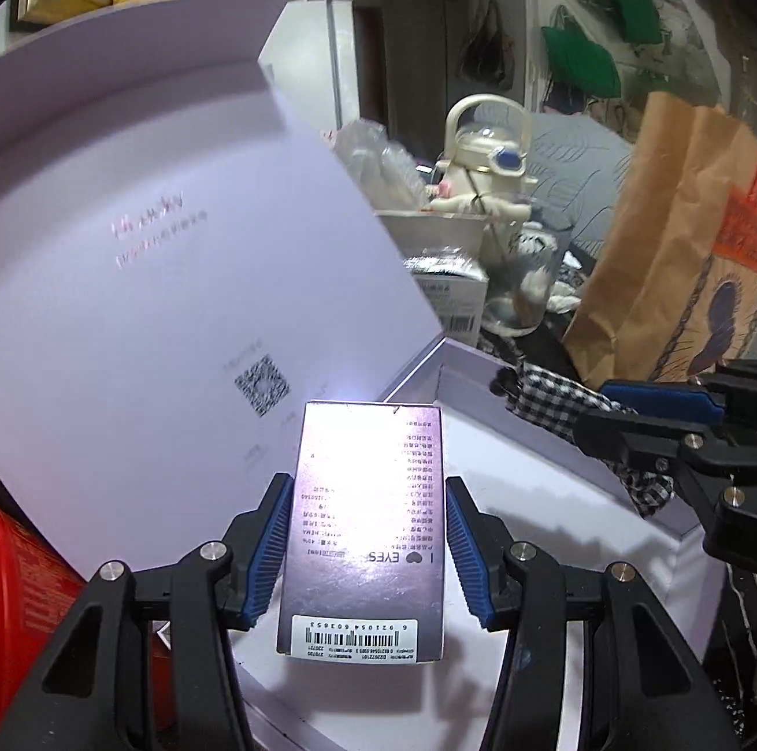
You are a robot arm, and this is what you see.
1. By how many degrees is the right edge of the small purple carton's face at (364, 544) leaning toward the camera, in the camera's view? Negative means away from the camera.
-1
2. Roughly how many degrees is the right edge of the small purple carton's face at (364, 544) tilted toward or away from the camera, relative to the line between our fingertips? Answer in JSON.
{"direction": "none", "degrees": 0}
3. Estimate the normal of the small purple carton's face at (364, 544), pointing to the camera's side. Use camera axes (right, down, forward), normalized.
[0.05, -0.56, -0.83]
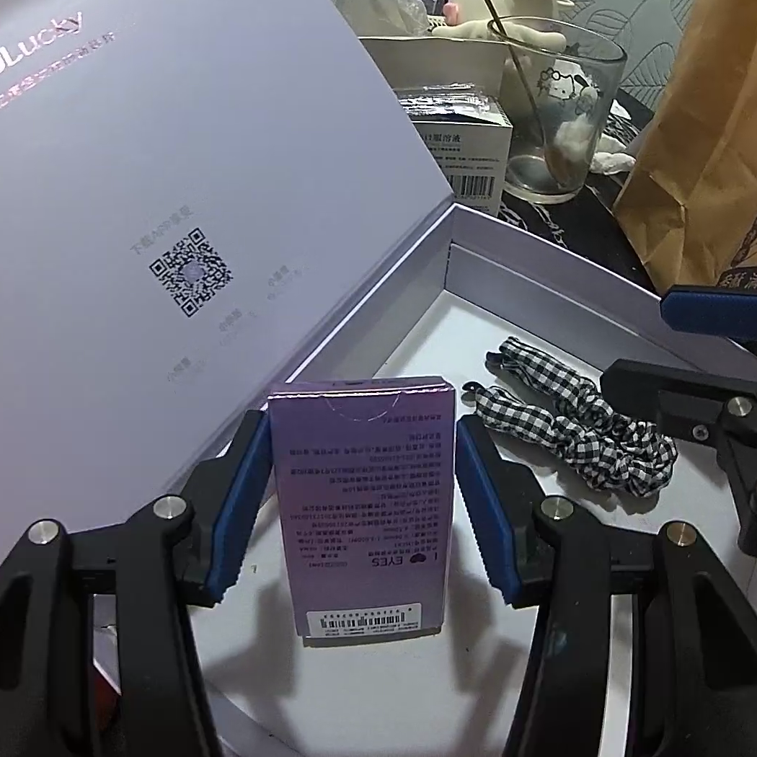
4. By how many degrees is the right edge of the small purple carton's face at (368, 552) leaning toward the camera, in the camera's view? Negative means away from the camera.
-6
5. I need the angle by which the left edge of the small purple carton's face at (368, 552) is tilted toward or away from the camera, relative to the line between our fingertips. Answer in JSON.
{"direction": "toward", "degrees": 3}
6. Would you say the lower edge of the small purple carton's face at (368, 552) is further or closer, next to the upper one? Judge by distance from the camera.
further
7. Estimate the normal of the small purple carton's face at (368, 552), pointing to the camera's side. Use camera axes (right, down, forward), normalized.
[0.11, 0.29, -0.95]
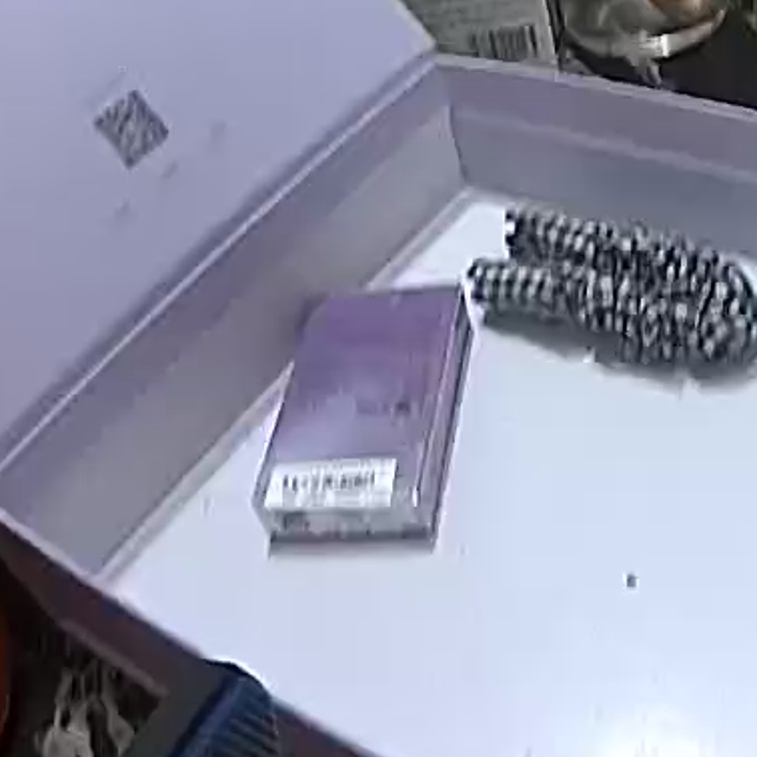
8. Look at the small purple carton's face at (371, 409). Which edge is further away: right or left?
left
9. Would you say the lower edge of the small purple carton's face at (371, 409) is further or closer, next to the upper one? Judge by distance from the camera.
closer
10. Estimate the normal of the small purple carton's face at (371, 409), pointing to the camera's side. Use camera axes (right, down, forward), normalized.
[-0.25, -0.70, -0.67]
